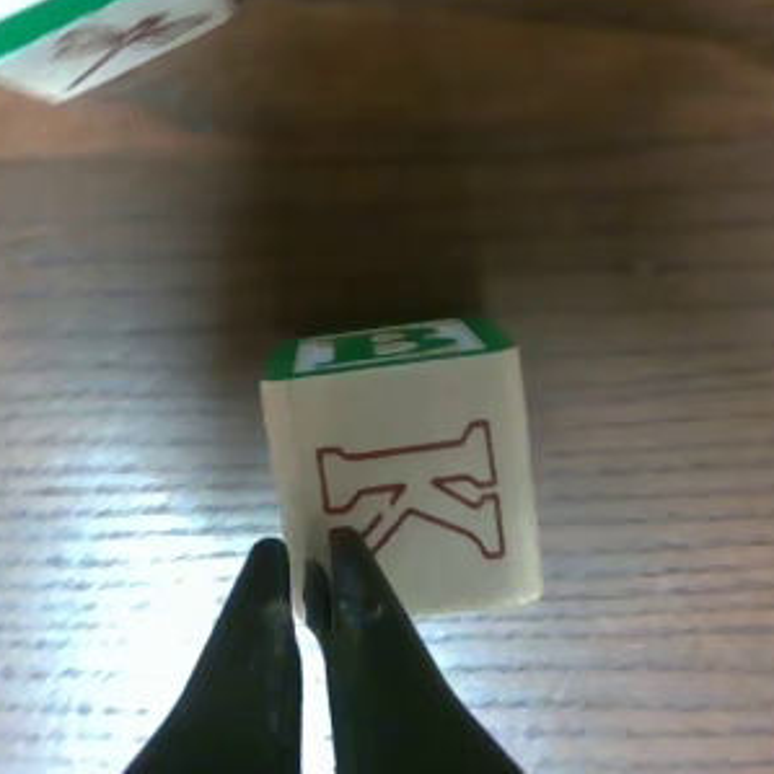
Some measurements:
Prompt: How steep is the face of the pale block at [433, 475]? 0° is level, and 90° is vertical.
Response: 6 deg

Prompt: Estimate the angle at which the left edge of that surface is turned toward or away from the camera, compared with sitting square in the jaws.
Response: 0 deg

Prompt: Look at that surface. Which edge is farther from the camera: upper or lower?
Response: The lower edge

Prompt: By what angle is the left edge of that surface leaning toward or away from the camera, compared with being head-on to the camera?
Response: Toward the camera by 10 deg

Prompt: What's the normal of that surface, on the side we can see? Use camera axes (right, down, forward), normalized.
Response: x=0.12, y=0.13, z=-0.98

